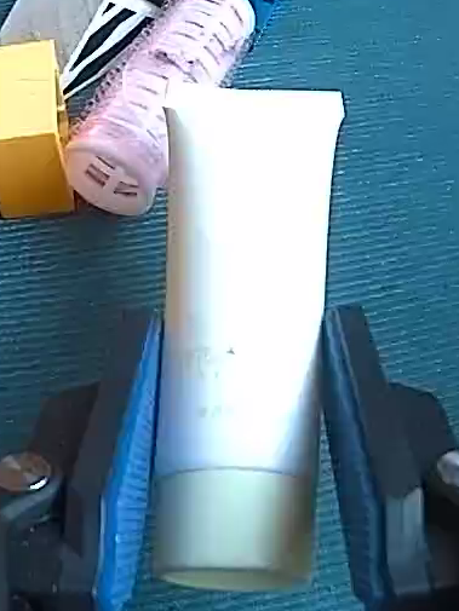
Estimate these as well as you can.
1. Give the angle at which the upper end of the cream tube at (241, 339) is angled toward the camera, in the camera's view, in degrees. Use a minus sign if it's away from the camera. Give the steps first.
Ends: upper (256, 87); lower (226, 589)
Axis, lower to upper (right, down, forward): (0.06, -0.97, 0.21)
Result: -11
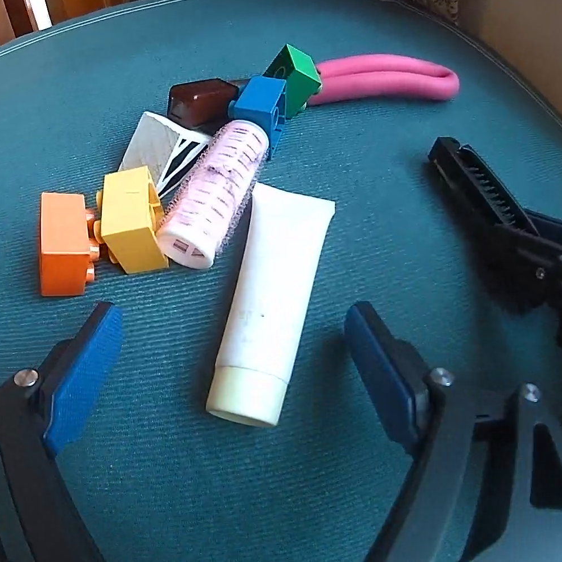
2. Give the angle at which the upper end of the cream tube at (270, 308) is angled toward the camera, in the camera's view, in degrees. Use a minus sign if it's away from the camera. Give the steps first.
Ends: upper (298, 191); lower (237, 422)
Axis, lower to upper (right, down, forward): (0.21, -0.86, 0.46)
Result: -26
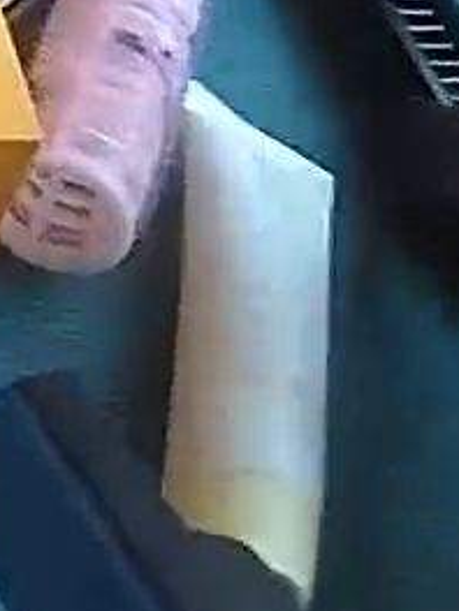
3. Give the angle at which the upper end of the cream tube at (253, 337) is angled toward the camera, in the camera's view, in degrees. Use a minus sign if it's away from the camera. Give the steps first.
Ends: upper (248, 78); lower (239, 594)
Axis, lower to upper (right, down, forward): (0.00, -0.79, 0.62)
Result: -38
